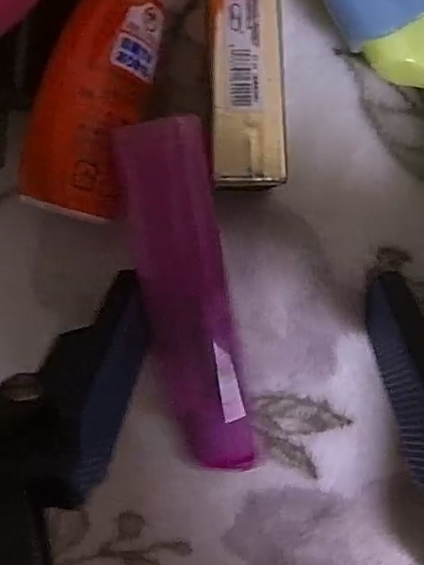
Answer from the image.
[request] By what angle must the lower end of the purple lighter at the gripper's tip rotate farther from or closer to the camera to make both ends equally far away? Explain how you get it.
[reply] Ends: lower (221,473); upper (157,119)
Axis, upper to lower (right, down, forward): x=0.15, y=0.95, z=0.28
Result: Turn it closer to the camera by 19°.
